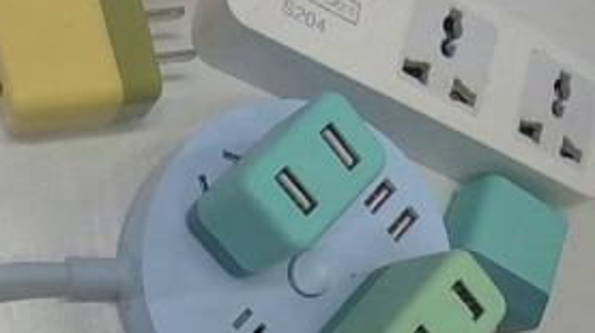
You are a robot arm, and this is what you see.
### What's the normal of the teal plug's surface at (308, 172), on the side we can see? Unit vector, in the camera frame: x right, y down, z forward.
[0.41, -0.25, -0.87]

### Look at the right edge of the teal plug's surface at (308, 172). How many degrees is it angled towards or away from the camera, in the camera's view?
Away from the camera by 26°

